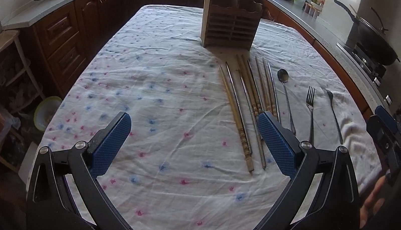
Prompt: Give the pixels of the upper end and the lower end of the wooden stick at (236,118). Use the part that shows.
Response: (219,64) and (251,171)

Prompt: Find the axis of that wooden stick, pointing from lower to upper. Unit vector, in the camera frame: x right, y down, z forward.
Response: [-0.12, -0.82, 0.55]

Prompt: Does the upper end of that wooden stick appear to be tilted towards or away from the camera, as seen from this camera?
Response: Away from the camera

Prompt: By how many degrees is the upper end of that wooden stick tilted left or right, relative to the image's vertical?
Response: 17° left

